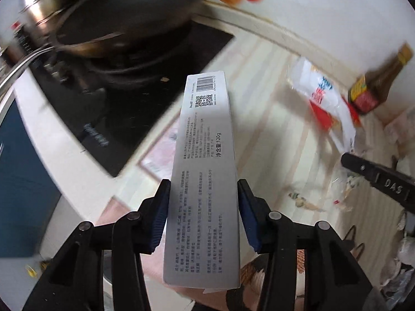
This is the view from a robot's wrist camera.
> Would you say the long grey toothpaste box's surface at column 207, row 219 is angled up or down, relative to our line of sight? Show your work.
Normal (right, down, forward): [-0.17, -0.56, -0.81]
Result: Up
